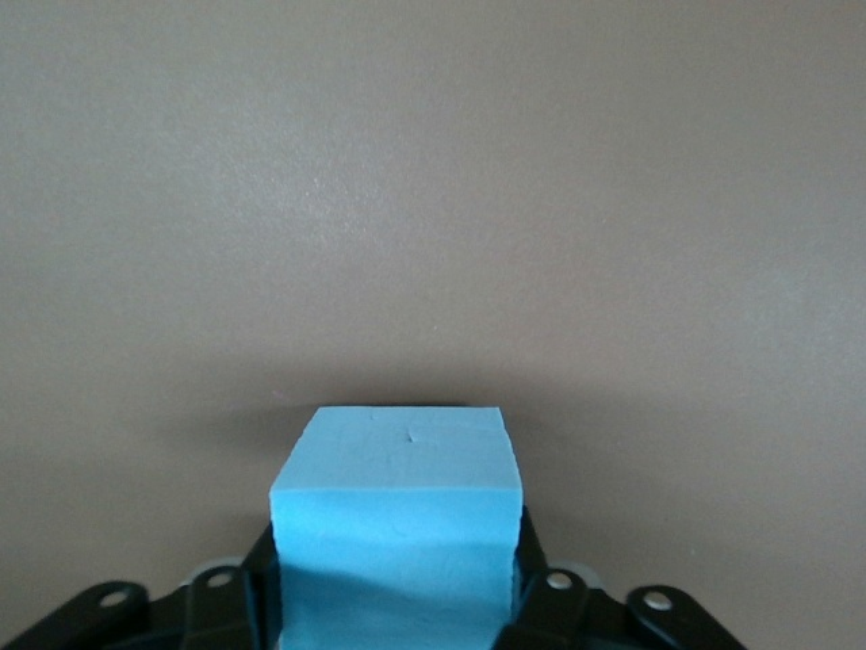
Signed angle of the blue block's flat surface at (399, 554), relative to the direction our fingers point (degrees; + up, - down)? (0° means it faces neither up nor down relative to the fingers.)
-5

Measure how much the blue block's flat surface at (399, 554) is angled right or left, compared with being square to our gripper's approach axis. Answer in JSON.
{"direction": "right", "degrees": 1}

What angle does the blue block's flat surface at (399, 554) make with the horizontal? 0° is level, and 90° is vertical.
5 degrees

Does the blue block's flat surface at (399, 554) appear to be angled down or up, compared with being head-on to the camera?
down

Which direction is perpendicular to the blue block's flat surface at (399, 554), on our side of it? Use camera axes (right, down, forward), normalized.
(0.01, 0.17, -0.99)

